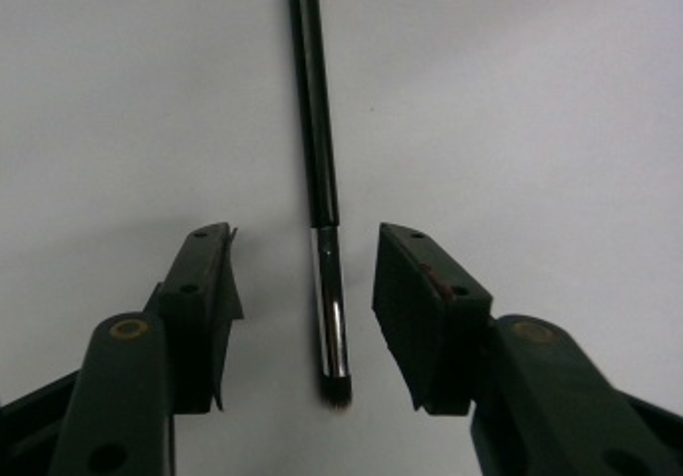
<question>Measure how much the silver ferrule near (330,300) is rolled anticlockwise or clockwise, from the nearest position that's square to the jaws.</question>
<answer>anticlockwise by 6 degrees</answer>
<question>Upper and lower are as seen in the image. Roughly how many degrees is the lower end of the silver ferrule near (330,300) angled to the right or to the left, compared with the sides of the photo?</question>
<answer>right by 5 degrees</answer>
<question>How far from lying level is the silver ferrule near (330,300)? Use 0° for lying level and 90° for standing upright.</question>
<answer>4 degrees</answer>
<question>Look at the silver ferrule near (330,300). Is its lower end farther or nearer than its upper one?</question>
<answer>farther</answer>
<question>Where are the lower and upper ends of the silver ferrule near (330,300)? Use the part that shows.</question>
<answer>(336,376) and (324,227)</answer>
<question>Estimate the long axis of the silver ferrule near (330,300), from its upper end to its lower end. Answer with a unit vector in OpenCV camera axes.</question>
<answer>x=0.08, y=0.99, z=0.07</answer>
